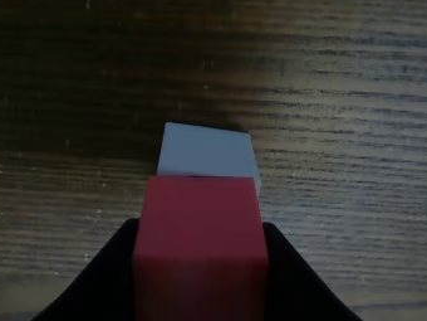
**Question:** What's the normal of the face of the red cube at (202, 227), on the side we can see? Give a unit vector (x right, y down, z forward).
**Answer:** x=0.04, y=-0.85, z=-0.53

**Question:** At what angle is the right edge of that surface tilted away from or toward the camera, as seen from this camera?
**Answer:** 2 deg away

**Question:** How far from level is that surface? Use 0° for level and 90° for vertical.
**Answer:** 86 deg

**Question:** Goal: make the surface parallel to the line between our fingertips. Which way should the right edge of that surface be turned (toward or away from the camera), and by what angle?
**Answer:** turn it 2 deg toward the camera

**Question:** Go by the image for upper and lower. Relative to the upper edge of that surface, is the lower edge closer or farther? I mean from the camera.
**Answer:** closer

